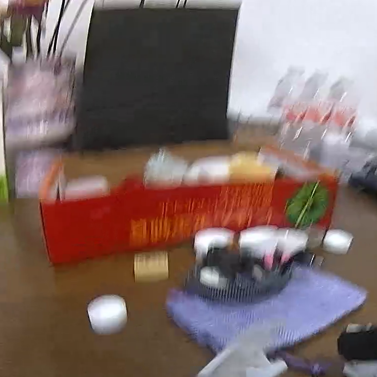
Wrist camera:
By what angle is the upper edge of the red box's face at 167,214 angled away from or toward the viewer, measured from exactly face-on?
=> toward the viewer by 22 degrees
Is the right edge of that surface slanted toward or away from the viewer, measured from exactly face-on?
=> away from the viewer
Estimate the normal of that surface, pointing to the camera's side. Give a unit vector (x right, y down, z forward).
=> [0.22, 0.31, -0.92]
